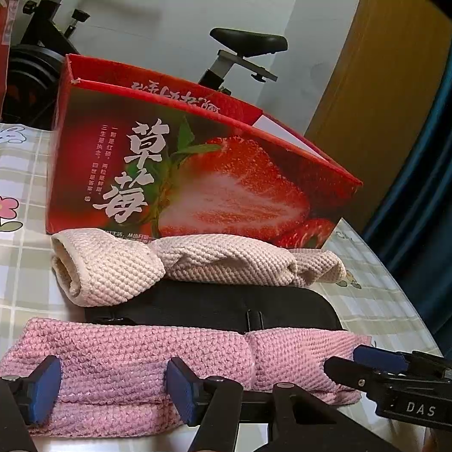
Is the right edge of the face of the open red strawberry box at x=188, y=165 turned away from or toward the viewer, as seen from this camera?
away
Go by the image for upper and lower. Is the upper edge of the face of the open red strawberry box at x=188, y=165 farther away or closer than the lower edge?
closer
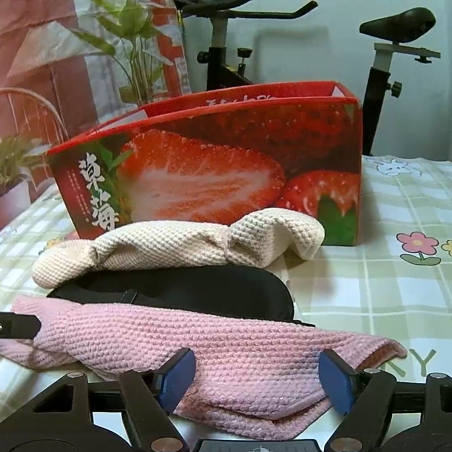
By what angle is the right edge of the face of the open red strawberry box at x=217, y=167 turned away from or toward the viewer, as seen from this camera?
18° toward
